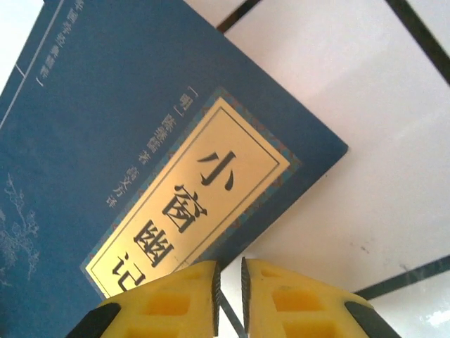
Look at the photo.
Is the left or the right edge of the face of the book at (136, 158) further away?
Left.
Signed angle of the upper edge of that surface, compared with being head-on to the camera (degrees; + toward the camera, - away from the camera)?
4
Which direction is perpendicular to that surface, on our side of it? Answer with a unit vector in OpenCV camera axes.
x=-0.34, y=0.08, z=-0.93
